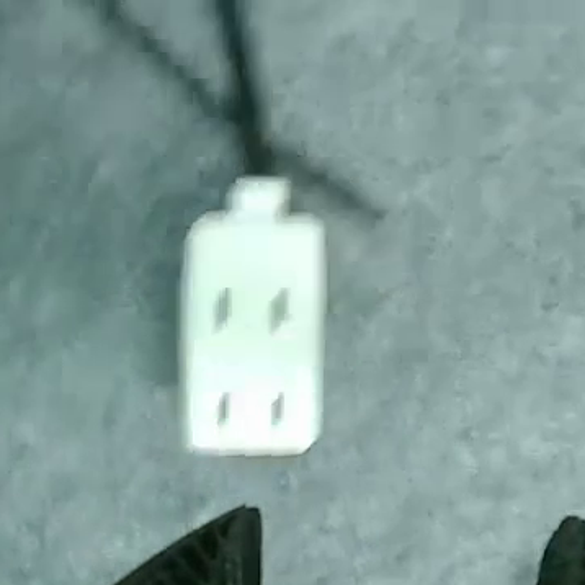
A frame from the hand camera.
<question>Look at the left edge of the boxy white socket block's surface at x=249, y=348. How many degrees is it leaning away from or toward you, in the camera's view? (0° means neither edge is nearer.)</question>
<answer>4° away from me</answer>
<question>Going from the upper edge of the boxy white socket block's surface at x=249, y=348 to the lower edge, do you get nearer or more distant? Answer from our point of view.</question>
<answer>More distant</answer>
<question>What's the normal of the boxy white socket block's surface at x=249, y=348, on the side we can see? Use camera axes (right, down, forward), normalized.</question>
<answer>x=0.00, y=0.09, z=-1.00</answer>
